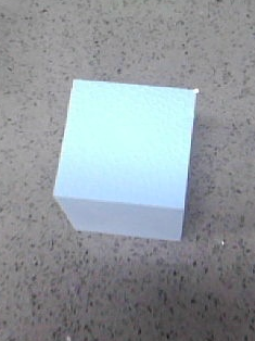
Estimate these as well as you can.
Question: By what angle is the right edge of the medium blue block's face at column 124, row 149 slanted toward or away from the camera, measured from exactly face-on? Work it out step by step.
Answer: Normal (right, down, forward): [-0.07, -0.37, -0.93]
Result: 5° toward

